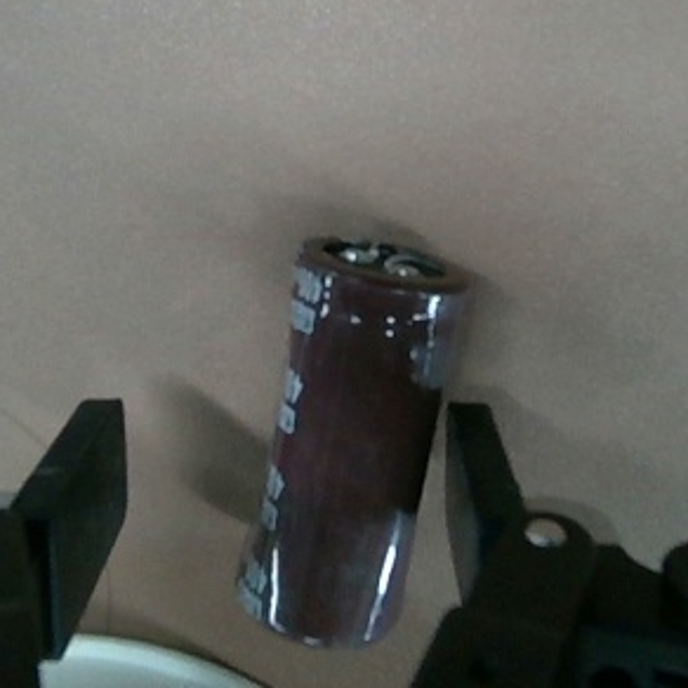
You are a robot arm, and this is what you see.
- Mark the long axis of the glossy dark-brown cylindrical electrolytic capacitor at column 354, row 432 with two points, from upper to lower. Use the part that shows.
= column 388, row 244 and column 315, row 644
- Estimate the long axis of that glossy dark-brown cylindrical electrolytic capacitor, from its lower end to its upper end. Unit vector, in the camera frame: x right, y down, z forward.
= x=0.17, y=-0.92, z=-0.34
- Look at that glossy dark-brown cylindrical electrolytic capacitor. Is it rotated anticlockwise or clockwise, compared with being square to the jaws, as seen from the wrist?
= Clockwise.
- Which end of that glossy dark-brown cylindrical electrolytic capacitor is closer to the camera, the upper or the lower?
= The upper end.
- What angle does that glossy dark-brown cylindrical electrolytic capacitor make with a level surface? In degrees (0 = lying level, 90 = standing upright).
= 2 degrees.
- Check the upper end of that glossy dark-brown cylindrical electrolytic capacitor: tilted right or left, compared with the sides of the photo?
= Right.
